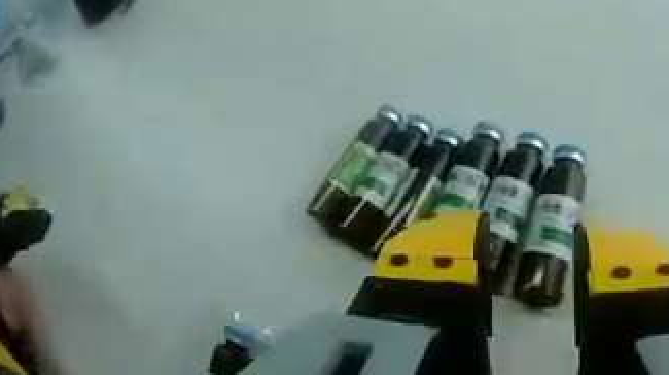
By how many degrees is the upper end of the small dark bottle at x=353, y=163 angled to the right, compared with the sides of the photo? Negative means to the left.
35
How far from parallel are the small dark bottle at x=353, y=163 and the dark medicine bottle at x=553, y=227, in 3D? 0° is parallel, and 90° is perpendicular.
7 degrees.
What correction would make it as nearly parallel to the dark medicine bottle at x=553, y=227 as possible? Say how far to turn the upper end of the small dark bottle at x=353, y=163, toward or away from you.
Turn it away from me by 3 degrees.
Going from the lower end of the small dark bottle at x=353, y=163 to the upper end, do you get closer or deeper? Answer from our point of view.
Deeper.
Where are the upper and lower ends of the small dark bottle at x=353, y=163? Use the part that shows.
x=392, y=107 and x=315, y=218
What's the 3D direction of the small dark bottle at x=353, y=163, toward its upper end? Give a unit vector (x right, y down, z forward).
[0.57, -0.80, 0.18]
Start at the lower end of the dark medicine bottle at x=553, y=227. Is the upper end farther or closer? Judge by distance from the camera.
Farther.
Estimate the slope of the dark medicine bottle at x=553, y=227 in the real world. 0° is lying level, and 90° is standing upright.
1 degree.
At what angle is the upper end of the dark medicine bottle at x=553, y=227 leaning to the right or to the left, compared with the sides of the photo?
Right by 14 degrees.
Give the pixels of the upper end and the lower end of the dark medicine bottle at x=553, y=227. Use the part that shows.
x=572, y=146 and x=533, y=306
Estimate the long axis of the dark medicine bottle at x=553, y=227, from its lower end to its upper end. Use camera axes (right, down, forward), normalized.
[0.47, -0.85, 0.24]
